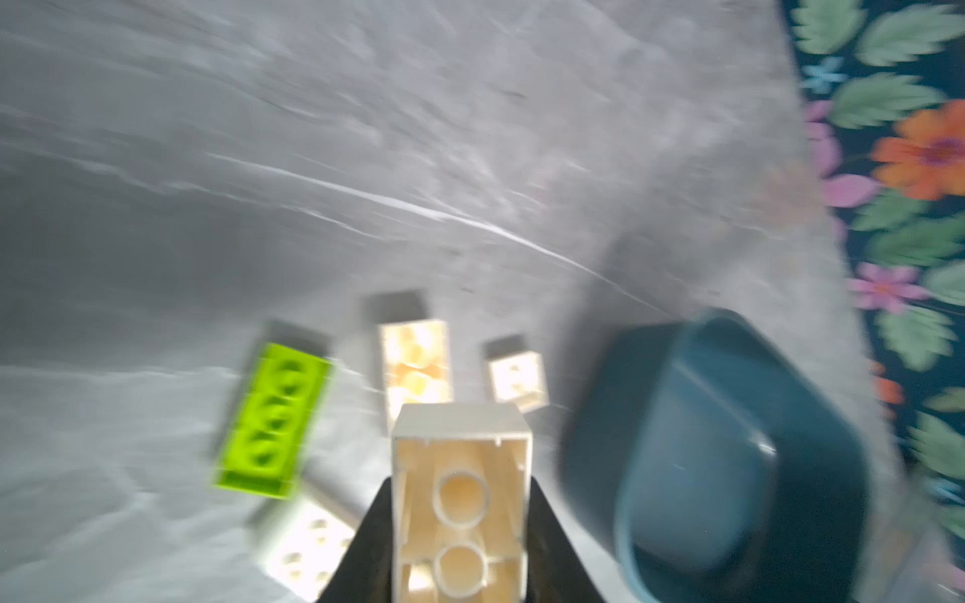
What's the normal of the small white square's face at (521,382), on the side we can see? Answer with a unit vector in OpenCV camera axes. (0.34, -0.03, -0.94)
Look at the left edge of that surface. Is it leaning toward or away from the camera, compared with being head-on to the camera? Toward.
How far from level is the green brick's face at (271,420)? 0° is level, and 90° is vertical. 2 deg.
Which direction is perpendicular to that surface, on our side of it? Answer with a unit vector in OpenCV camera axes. (0.42, -0.03, -0.91)
